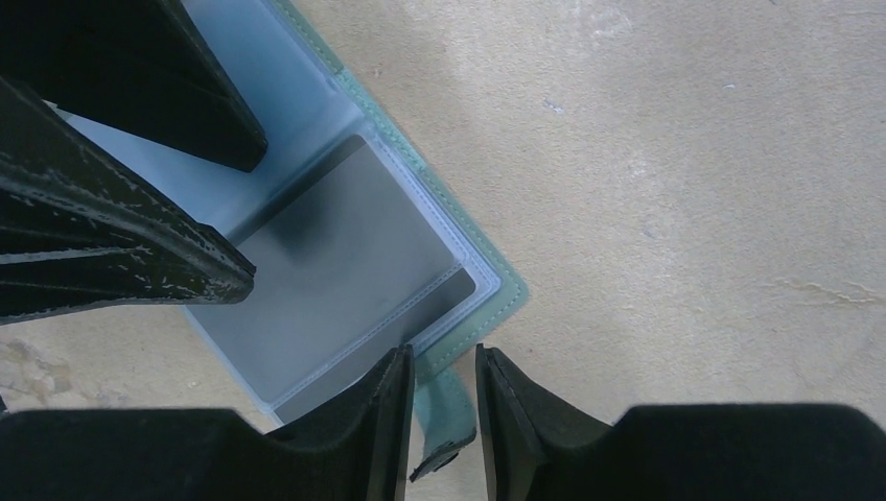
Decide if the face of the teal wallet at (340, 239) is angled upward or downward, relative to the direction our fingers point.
Up

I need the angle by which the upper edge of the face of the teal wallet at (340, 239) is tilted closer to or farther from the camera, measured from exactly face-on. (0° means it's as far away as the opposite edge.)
4 degrees closer

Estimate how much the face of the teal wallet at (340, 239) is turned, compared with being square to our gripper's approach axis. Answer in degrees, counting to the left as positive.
2

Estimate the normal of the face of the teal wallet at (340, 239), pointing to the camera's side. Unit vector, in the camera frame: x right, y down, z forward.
(-0.03, 0.10, -0.99)

